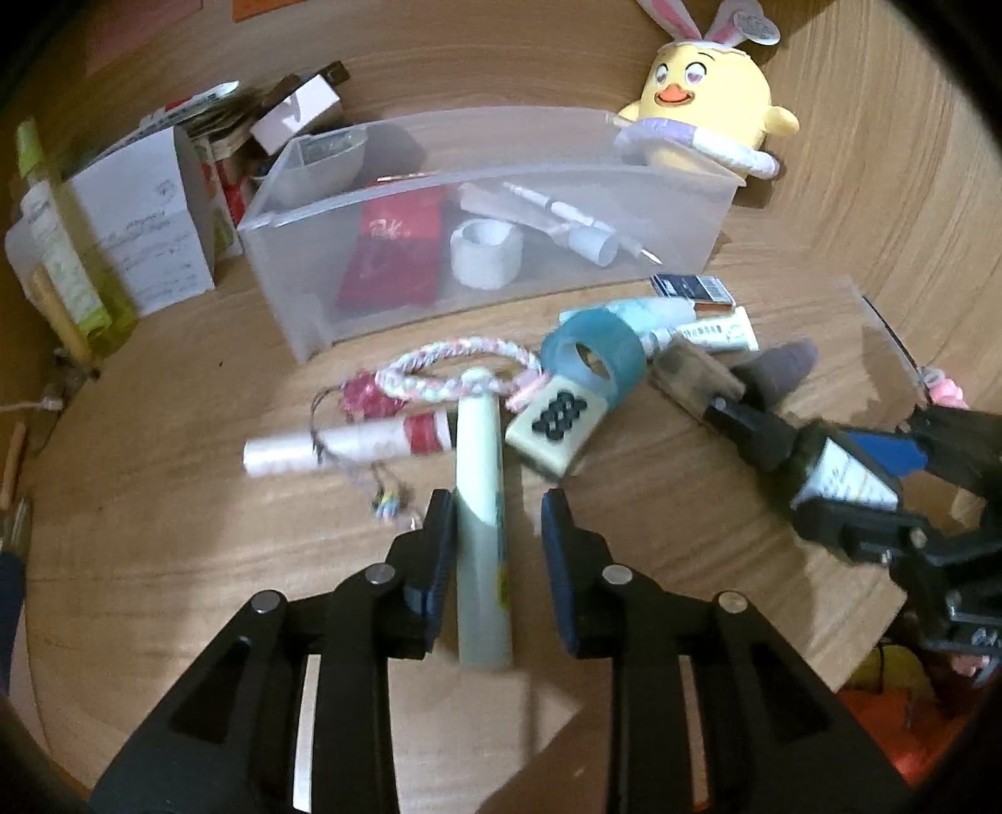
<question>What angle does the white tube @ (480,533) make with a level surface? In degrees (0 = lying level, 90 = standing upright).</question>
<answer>5°</answer>
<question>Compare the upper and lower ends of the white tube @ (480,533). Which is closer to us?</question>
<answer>The lower end</answer>
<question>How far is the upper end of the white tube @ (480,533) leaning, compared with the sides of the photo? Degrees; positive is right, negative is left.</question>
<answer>-2</answer>
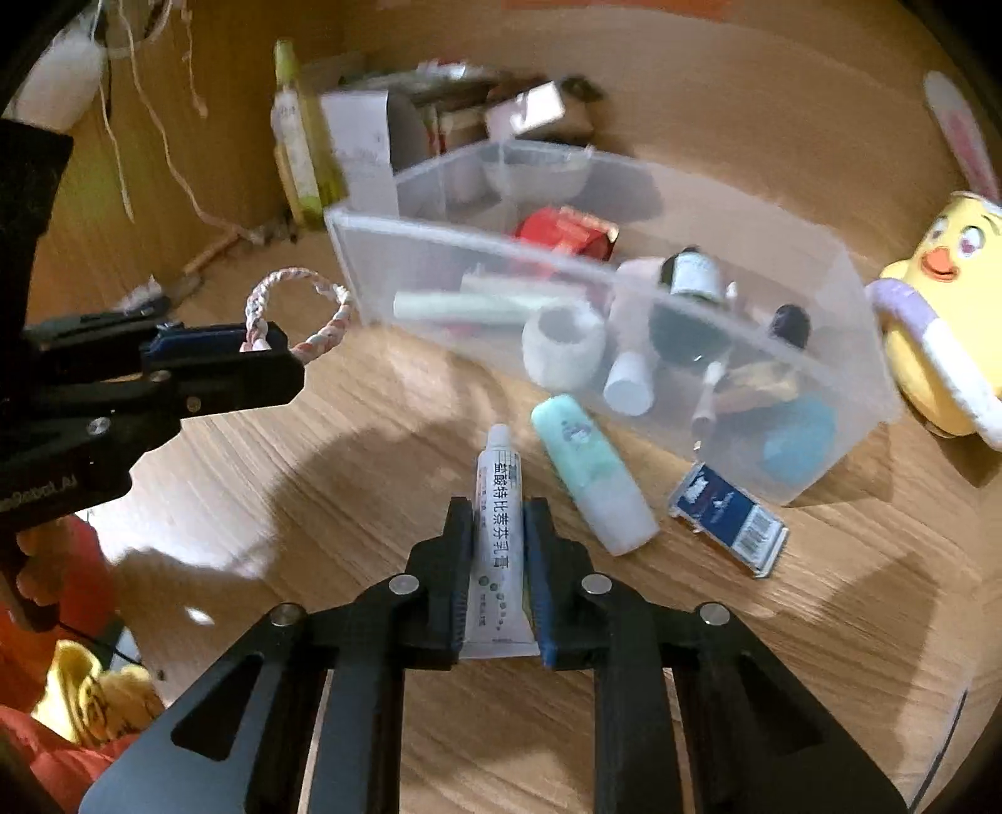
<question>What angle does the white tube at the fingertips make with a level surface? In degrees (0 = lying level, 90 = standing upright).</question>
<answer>9°</answer>
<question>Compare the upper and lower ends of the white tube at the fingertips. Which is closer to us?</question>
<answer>The lower end</answer>
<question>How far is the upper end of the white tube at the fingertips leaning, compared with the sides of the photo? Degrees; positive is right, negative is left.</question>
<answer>0</answer>
